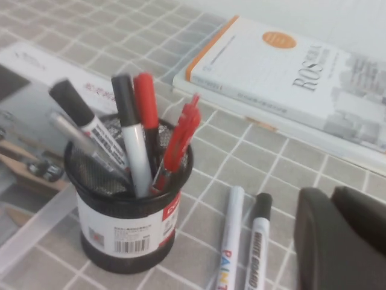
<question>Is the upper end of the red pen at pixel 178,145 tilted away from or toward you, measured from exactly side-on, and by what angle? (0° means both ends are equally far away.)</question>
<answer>16° toward</answer>
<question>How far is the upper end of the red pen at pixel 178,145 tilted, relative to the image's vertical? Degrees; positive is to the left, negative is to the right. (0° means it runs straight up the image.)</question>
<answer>-24</answer>
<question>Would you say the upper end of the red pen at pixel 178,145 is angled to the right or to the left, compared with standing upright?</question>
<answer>right</answer>
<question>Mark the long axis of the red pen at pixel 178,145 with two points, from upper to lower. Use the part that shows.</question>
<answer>200,96 and 156,193</answer>
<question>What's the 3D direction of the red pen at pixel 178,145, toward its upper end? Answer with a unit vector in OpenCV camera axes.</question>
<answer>x=0.41, y=-0.88, z=-0.26</answer>
